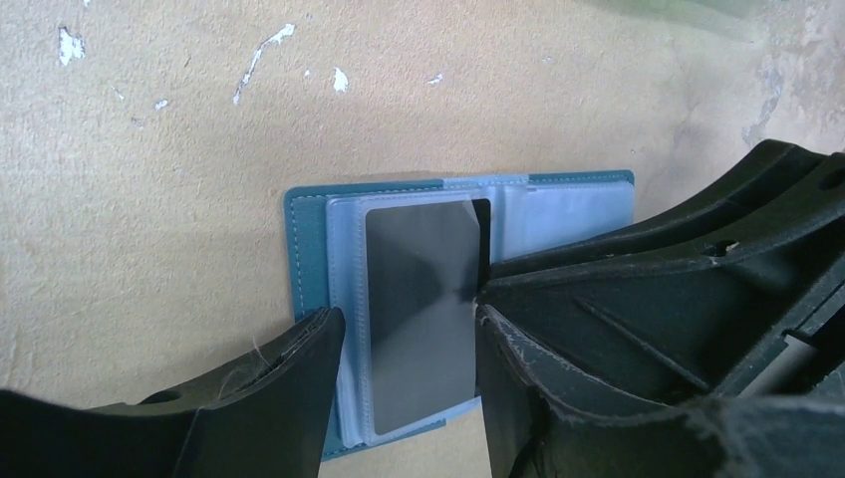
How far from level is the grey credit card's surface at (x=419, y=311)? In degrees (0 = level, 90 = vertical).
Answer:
1 degree
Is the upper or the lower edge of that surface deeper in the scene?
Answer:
Lower
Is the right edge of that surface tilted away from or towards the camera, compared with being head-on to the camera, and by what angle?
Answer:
28 degrees away
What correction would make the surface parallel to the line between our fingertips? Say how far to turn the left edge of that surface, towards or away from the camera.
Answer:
Turn it 27 degrees away from the camera
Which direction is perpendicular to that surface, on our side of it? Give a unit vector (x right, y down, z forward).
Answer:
x=0.45, y=0.19, z=-0.88
